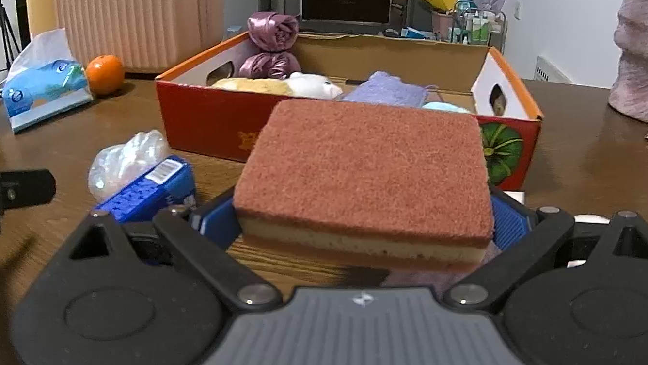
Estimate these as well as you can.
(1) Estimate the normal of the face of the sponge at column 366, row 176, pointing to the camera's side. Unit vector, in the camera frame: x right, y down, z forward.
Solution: x=-0.04, y=-0.63, z=-0.78
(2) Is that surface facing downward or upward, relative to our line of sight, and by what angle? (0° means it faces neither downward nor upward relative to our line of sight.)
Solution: up by 40 degrees
